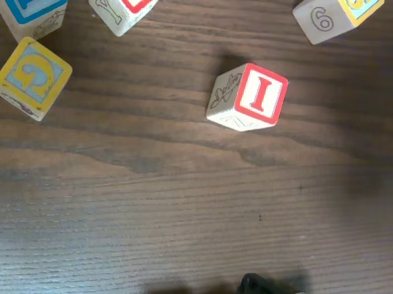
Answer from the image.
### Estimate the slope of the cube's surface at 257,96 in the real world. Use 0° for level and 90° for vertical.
1 degree

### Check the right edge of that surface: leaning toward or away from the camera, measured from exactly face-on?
Away

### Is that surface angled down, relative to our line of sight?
Nope

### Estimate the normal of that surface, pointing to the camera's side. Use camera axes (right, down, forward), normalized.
(0.49, -0.08, -0.87)

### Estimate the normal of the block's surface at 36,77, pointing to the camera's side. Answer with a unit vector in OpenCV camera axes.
(0.51, -0.03, -0.86)

